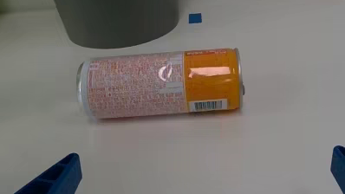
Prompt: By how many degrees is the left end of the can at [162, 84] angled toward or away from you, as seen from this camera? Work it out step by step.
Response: Ends: left [77, 90]; right [243, 78]
Axis, right to left (right, down, forward): (-0.99, 0.07, 0.09)
Result: away by 7°

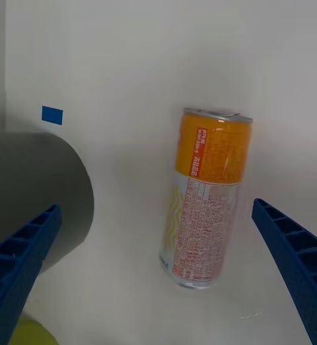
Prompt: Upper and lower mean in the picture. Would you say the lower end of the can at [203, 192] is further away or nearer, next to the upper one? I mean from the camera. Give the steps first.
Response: Ends: lower [184, 286]; upper [220, 108]
Axis, upper to lower (right, down, forward): (-0.16, 0.94, 0.30)
Result: further away

